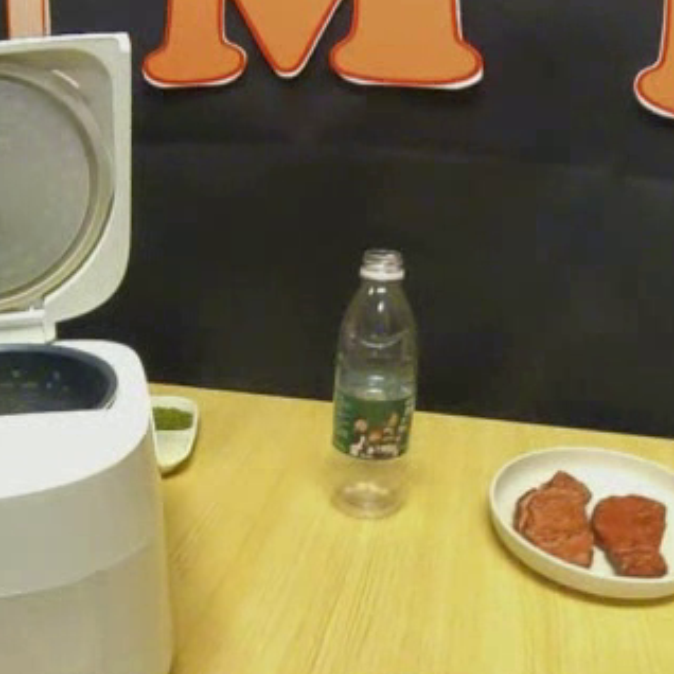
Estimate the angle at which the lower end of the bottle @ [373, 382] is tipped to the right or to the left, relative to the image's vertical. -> Left by 3°
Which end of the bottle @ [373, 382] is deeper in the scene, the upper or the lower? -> Lower
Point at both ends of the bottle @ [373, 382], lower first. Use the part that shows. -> [365, 516] and [379, 248]
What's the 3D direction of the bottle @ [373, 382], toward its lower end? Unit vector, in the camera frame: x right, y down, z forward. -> x=-0.03, y=0.98, z=0.18
